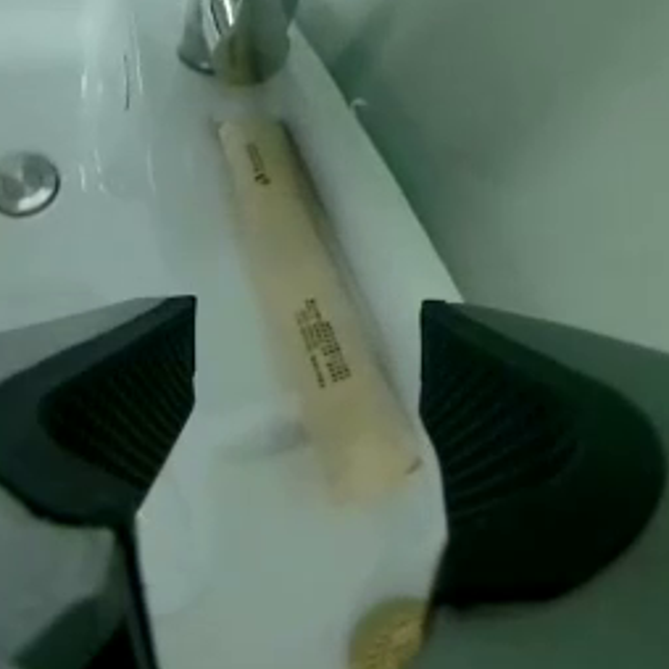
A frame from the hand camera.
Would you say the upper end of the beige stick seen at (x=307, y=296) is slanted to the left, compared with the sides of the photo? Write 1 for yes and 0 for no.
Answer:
1
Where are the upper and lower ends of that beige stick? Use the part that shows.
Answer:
(x=246, y=114) and (x=382, y=496)
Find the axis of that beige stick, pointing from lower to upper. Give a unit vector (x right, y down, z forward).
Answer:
(-0.35, -0.94, 0.02)
